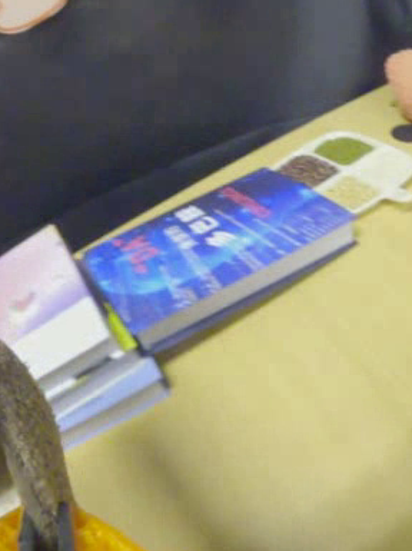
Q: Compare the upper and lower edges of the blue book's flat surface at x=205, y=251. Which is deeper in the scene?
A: Upper.
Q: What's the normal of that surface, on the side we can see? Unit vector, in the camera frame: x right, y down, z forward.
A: (-0.20, -0.73, -0.65)
